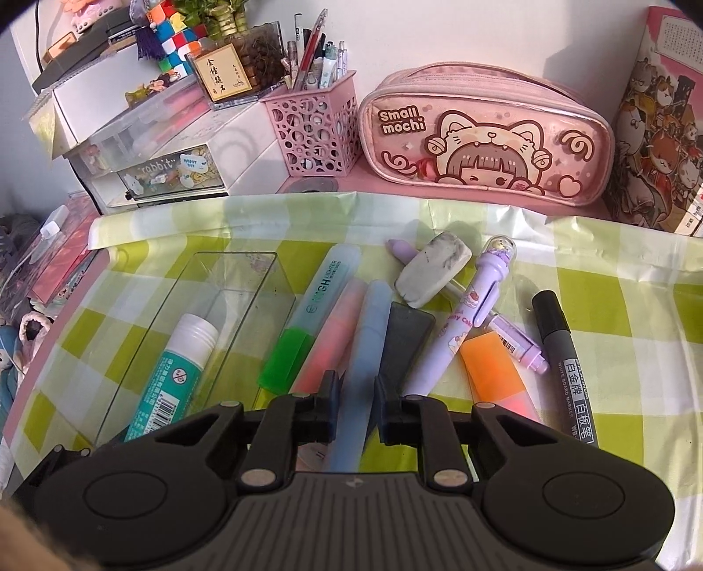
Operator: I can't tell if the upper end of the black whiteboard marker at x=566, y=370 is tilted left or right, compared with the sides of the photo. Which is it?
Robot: left
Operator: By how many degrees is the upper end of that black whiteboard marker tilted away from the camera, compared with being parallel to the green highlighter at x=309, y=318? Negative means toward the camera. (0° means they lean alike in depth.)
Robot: -4
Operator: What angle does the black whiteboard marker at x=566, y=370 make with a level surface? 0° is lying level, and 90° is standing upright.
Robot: 3°
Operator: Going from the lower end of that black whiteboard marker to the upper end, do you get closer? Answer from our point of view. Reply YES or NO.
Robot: NO
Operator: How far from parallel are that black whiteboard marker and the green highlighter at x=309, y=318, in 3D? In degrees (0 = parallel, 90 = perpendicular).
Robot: 20°
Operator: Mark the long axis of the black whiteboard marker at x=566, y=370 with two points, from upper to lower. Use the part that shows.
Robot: x=540, y=291 and x=584, y=450
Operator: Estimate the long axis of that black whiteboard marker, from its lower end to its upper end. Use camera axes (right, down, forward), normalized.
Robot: [0.06, -0.73, 0.68]
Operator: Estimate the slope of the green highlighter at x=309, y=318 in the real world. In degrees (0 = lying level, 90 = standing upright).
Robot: 2°
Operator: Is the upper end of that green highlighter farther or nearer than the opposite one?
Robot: farther
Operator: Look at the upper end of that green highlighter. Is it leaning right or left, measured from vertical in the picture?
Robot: right
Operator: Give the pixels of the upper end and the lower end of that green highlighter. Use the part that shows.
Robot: x=349, y=245 and x=270, y=393
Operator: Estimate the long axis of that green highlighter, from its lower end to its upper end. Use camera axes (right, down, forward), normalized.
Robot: [0.38, -0.76, 0.53]
